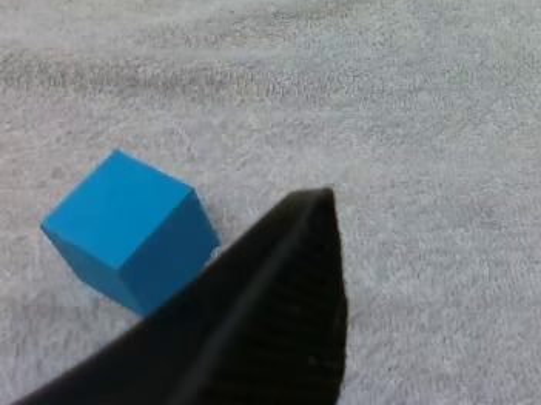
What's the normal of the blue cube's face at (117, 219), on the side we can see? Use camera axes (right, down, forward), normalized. [-0.21, -0.55, -0.81]
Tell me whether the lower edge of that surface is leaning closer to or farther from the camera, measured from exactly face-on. closer to the camera
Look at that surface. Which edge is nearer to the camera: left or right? the right edge
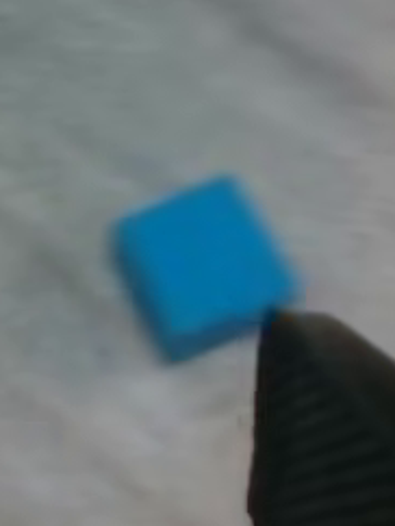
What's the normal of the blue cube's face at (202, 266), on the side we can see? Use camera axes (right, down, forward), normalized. [0.12, -0.28, -0.95]
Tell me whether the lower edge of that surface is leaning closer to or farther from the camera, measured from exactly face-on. closer to the camera
